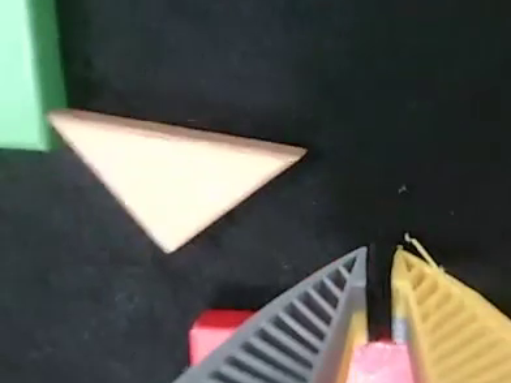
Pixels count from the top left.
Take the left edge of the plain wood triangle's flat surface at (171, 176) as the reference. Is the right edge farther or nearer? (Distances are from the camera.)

nearer

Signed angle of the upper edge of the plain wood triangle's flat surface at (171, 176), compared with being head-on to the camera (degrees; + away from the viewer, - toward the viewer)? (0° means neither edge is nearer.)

-19

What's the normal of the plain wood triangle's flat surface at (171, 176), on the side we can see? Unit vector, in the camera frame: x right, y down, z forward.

(-0.28, 0.32, -0.91)

